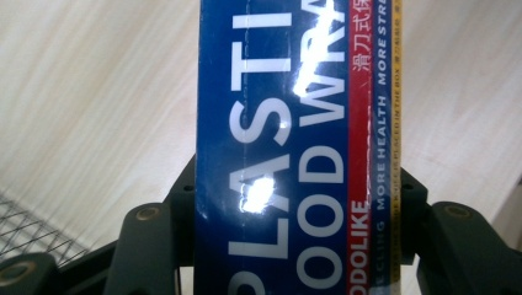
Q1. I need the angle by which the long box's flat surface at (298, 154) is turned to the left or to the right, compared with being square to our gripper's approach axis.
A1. Left by 8 degrees

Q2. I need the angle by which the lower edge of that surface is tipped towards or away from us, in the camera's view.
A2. Towards by 1 degree

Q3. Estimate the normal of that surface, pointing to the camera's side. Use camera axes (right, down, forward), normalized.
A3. [-0.13, -0.04, -0.99]

